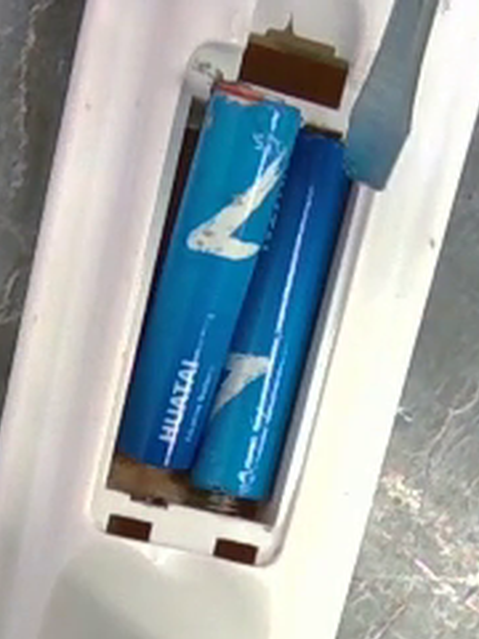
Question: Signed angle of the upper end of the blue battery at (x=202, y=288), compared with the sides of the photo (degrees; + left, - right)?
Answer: -17

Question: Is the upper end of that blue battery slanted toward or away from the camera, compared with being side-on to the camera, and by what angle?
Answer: Away by 5°.

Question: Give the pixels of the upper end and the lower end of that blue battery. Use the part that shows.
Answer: (x=260, y=92) and (x=149, y=465)

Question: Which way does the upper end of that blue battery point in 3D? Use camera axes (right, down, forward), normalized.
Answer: (0.29, -0.95, 0.07)

